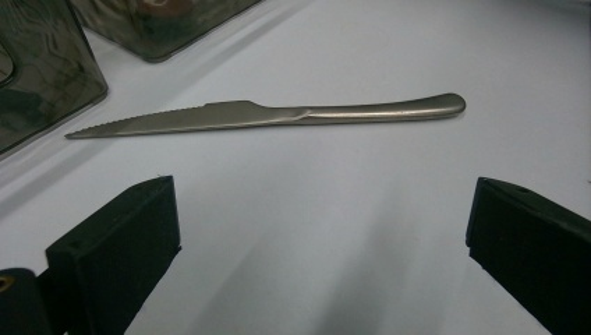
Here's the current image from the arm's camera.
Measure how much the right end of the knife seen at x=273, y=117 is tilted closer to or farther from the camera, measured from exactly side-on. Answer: Farther by 7°
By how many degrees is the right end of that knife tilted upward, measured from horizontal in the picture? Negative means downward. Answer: 3
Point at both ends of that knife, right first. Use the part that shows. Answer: x=466, y=108 and x=64, y=128
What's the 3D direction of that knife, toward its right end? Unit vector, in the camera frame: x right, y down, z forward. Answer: x=0.99, y=-0.07, z=0.15
